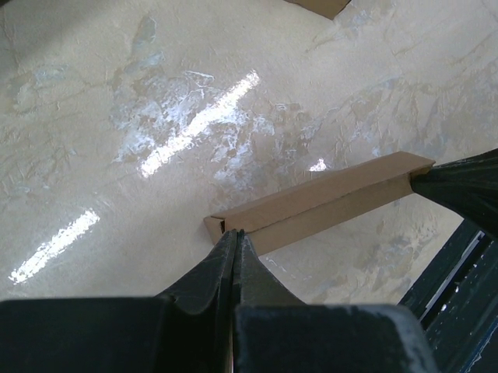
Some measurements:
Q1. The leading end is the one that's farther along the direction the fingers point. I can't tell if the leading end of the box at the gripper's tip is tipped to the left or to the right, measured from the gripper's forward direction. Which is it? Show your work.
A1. Ends: right (433,161); left (213,245)
Axis, left to right (right, down, forward): [0.92, -0.31, 0.25]
Fingers: [0.00, -0.74, 0.67]
Result: right

